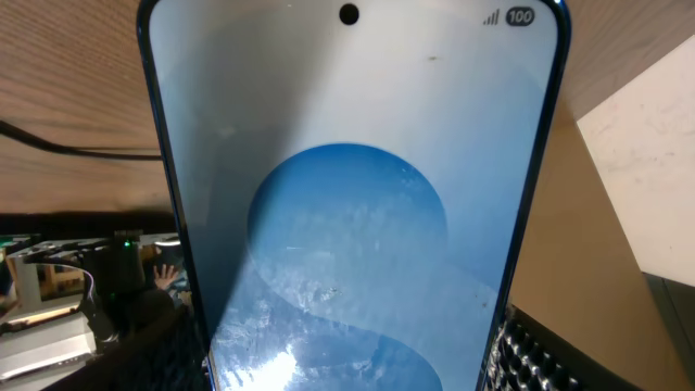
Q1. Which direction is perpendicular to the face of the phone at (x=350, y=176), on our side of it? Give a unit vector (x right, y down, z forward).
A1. (-0.04, 0.40, -0.92)

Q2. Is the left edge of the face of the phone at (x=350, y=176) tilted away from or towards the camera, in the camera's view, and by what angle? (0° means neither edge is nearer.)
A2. 2° away from the camera

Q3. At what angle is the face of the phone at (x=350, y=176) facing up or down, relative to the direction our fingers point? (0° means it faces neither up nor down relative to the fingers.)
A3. 3° up

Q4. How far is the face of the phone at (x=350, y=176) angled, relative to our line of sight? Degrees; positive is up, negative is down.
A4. -20

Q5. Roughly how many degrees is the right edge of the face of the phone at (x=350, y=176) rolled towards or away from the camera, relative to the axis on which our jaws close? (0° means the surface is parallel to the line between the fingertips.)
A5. 2° towards the camera

